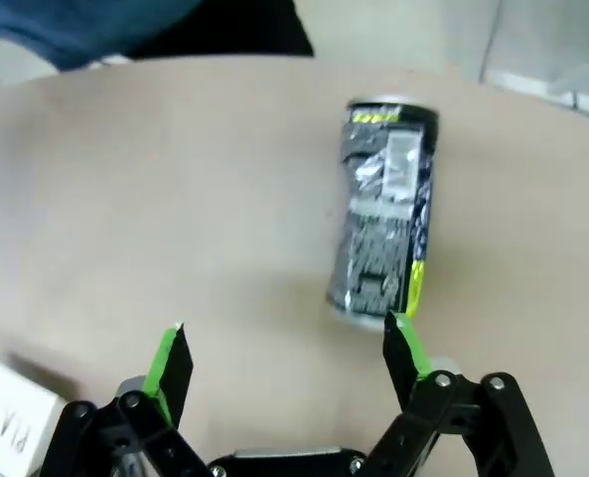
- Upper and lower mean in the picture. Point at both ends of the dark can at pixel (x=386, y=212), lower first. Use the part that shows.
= (x=370, y=327) and (x=394, y=96)
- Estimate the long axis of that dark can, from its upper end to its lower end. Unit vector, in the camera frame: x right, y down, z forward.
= (-0.10, 0.99, 0.11)
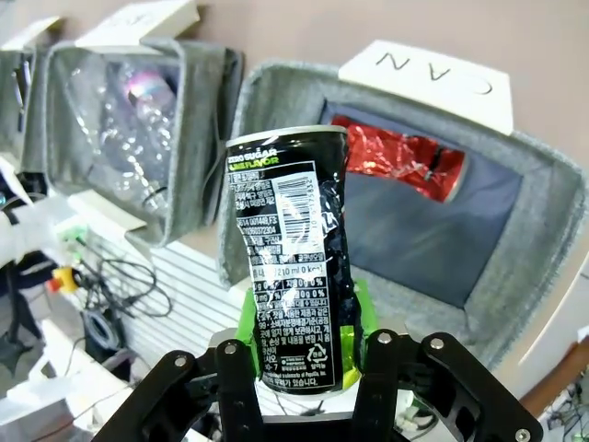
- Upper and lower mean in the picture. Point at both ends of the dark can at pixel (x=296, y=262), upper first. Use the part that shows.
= (x=274, y=130) and (x=319, y=394)
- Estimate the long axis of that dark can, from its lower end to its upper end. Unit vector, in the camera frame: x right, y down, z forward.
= (-0.17, -0.98, -0.08)
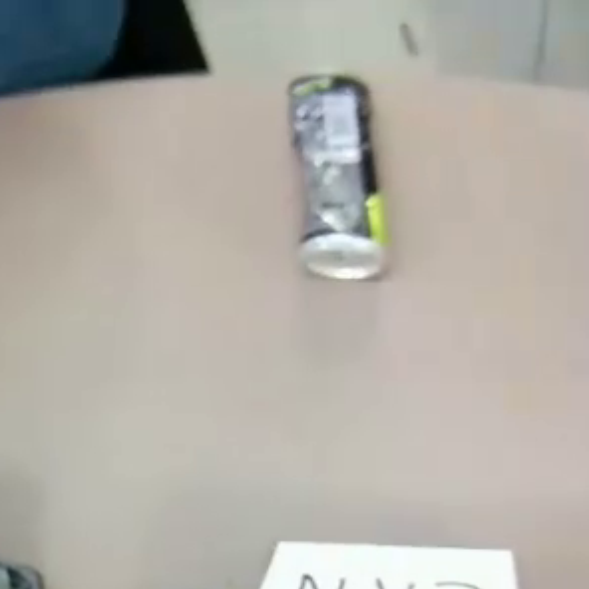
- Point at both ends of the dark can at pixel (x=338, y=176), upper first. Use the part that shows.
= (x=326, y=74) and (x=346, y=279)
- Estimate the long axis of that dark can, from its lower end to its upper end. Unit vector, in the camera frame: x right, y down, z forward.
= (-0.01, -0.96, 0.28)
